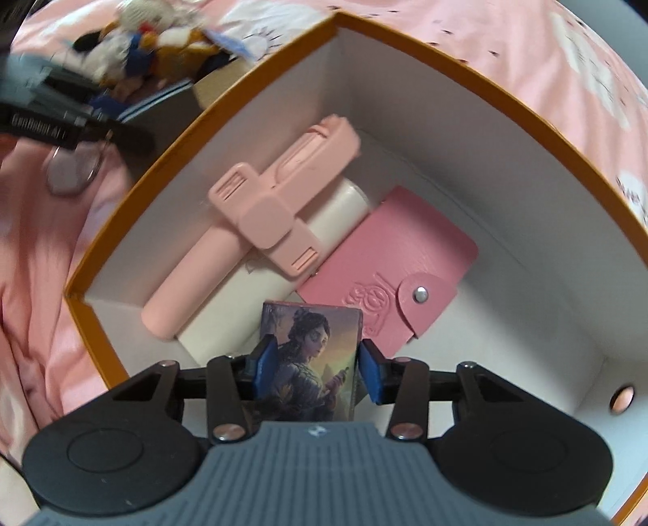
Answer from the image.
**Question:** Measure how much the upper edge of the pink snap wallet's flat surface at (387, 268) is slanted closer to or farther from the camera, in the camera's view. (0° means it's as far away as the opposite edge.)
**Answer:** 7 deg farther from the camera.

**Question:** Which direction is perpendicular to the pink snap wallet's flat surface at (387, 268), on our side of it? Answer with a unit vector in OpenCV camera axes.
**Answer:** [-0.15, -0.15, -0.98]

